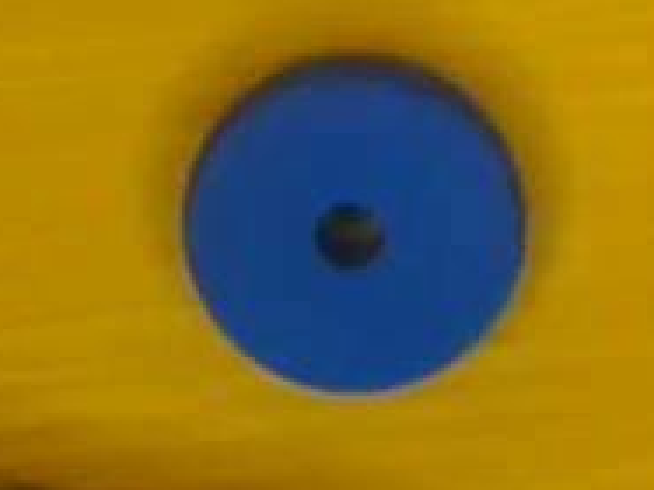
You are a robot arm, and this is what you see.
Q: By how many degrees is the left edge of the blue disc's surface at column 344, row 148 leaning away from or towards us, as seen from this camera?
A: 4° away
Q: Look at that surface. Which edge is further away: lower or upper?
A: lower
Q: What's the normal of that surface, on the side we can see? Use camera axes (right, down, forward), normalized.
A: [-0.07, 0.30, -0.95]
